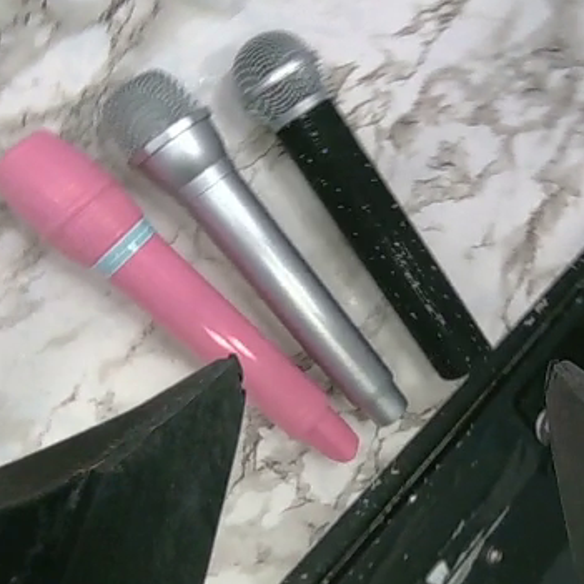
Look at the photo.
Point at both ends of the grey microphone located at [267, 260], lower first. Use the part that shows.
[395, 420] and [125, 82]
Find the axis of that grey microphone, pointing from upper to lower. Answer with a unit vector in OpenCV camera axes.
x=0.60, y=0.76, z=0.23
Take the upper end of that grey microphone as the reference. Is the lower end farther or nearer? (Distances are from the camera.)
Farther.
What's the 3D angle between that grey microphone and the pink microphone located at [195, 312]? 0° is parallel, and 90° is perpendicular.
7 deg.
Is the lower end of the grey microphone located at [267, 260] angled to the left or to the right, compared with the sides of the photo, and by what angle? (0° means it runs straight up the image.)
39 deg right.
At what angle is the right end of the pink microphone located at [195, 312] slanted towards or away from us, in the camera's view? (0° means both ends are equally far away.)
11 deg away.
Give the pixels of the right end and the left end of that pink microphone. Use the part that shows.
[356, 453] and [10, 149]
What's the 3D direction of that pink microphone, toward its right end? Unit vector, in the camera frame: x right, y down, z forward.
x=0.69, y=0.68, z=0.25
